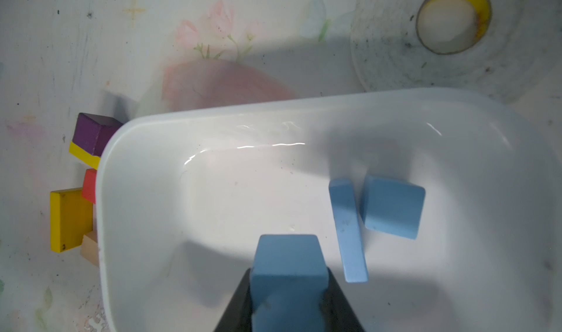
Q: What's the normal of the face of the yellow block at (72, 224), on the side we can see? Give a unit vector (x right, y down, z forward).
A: x=0.93, y=0.18, z=-0.32
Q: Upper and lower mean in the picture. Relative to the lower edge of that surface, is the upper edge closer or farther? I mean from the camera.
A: Closer.
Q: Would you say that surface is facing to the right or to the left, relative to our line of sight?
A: To the right.
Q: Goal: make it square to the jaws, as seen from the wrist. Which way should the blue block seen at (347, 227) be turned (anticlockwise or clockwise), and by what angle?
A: Turn it clockwise by 11°.
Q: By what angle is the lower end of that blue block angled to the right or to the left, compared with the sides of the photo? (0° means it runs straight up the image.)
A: To the right by 10°.
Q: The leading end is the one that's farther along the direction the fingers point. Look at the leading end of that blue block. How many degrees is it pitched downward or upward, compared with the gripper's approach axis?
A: Upward by 60°.
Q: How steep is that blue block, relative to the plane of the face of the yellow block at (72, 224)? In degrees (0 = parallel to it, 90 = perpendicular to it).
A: 20°.
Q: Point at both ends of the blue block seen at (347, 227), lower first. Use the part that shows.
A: (357, 282) and (339, 178)
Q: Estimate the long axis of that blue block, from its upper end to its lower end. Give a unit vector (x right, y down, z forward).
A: x=0.16, y=0.99, z=-0.04
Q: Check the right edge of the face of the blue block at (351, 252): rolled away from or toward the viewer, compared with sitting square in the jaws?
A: Toward the viewer.
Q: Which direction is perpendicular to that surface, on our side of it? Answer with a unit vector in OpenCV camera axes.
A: x=-0.27, y=0.07, z=-0.96
